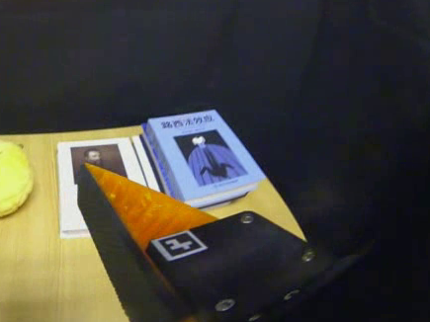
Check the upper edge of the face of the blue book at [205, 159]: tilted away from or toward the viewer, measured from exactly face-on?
Away.
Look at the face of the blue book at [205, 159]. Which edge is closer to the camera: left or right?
Left.
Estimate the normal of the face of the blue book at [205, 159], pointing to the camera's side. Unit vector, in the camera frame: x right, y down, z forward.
(0.28, -0.68, -0.68)
